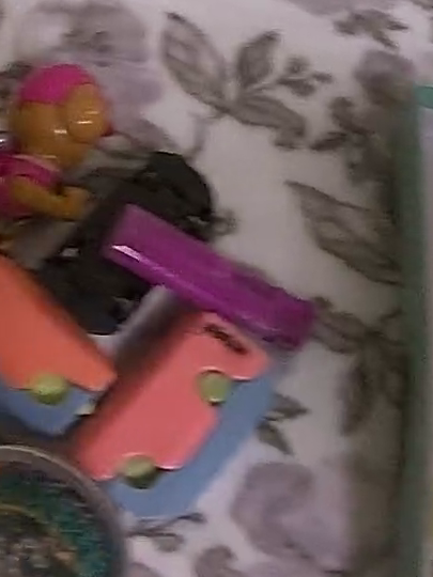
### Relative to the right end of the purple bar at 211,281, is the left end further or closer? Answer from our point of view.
Closer.

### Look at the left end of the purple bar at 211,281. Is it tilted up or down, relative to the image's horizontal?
Up.

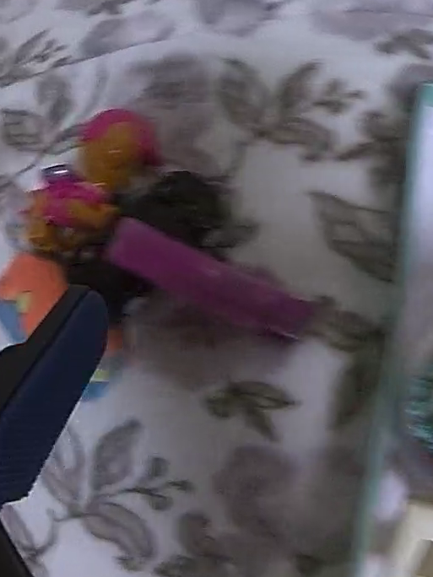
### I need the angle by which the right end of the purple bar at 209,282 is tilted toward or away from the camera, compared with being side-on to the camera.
2 degrees toward.

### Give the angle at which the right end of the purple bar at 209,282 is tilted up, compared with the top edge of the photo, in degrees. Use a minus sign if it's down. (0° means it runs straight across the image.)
-25

